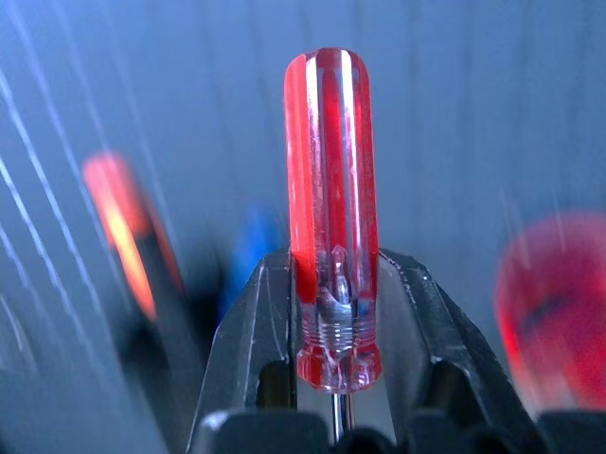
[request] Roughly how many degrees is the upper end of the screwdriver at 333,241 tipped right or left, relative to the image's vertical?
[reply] Left by 4°.
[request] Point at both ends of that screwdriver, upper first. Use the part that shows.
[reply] 321,48 and 345,441
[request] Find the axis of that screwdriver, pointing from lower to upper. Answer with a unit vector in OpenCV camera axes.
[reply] x=-0.07, y=-1.00, z=-0.06
